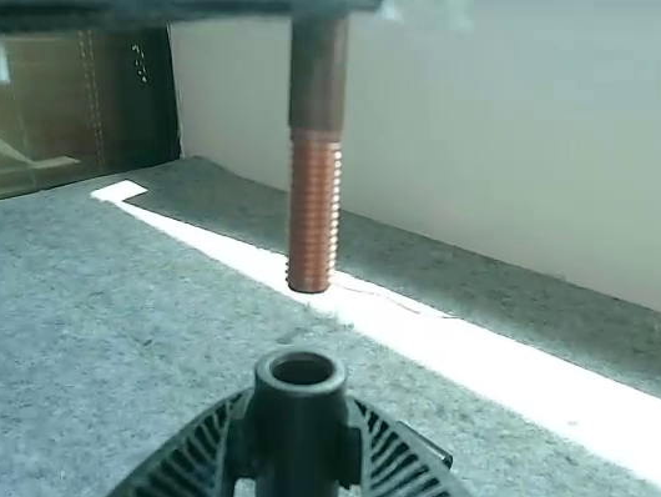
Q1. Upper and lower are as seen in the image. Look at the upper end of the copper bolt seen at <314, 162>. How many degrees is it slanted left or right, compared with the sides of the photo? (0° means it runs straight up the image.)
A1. 3 deg right

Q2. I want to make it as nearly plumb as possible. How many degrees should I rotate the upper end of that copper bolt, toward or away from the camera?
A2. turn it 9 deg toward the camera

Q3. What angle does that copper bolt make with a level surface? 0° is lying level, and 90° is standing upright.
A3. 80 deg

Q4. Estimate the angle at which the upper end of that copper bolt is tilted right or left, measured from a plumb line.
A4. 3 deg right

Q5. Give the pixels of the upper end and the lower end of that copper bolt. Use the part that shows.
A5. <321, 15> and <308, 292>

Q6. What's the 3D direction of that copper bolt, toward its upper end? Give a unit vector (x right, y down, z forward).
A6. [0.06, -0.96, -0.26]

